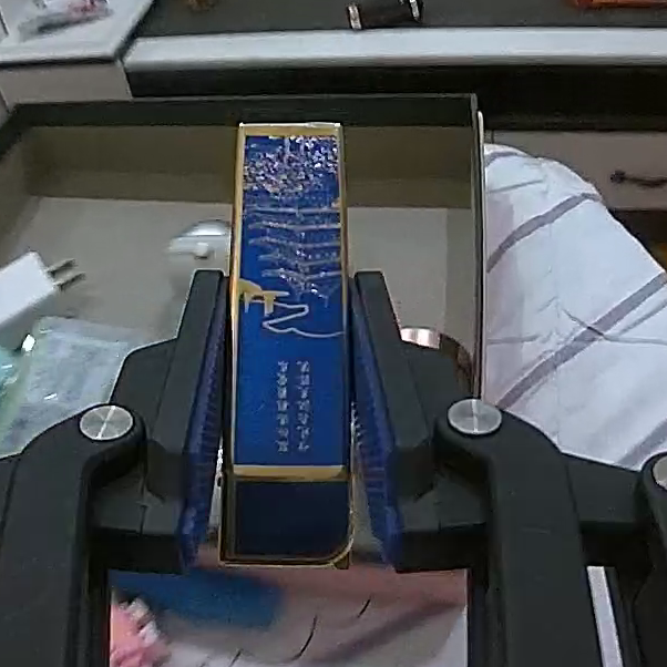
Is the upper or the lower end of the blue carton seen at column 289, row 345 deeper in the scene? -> the upper end
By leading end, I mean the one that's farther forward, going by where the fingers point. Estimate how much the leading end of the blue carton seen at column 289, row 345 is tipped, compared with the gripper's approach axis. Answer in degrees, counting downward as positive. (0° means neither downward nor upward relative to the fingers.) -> -38
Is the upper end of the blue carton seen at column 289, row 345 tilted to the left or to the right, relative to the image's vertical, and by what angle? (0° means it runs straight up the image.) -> to the right by 1 deg
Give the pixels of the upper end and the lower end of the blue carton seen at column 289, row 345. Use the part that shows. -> column 291, row 123 and column 286, row 564
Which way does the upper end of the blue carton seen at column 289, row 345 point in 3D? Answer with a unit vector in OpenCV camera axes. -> [-0.02, -0.95, 0.33]
